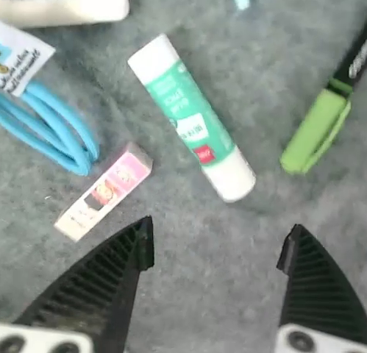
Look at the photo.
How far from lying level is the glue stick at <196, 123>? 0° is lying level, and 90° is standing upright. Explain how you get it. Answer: Ends: upper <144, 45>; lower <244, 196>
Axis, lower to upper (right, down, forward): (-0.55, -0.75, -0.37)
Up: (-0.01, 0.40, -0.92)
Result: 2°
